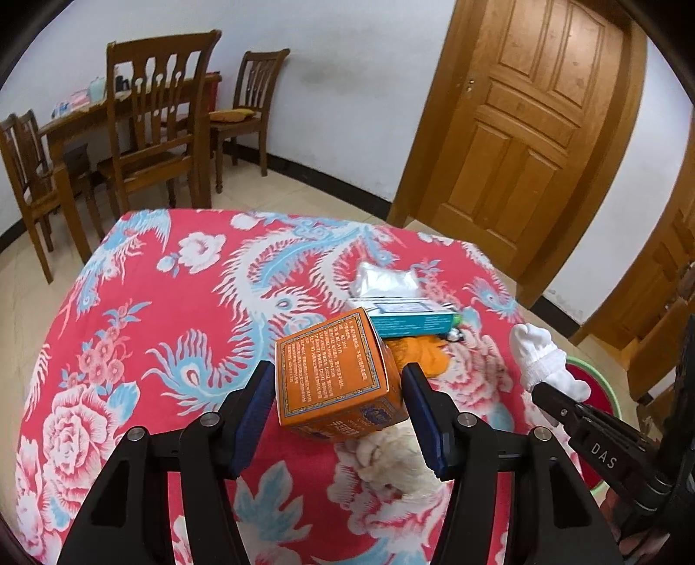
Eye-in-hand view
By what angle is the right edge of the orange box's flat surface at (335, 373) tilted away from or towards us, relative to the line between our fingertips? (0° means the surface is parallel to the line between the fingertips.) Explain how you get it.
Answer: Normal (right, down, forward): (-0.36, -0.66, -0.66)
Line between the fingertips: (1.00, 0.01, 0.03)
Result: 23 deg towards
